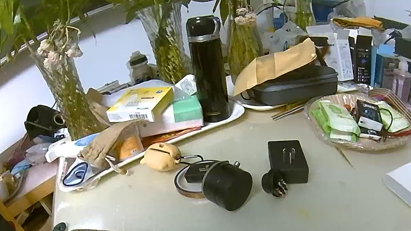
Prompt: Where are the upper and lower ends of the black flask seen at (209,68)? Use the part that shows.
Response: (201,15) and (217,123)

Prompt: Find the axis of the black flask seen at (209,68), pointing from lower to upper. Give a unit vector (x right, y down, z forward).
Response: x=-0.16, y=-0.91, z=-0.38

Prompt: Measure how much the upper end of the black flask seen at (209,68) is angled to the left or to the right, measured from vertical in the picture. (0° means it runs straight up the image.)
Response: 9 deg to the left

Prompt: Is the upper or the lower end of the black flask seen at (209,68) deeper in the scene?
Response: the lower end

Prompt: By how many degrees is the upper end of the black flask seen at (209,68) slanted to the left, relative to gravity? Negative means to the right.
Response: -2

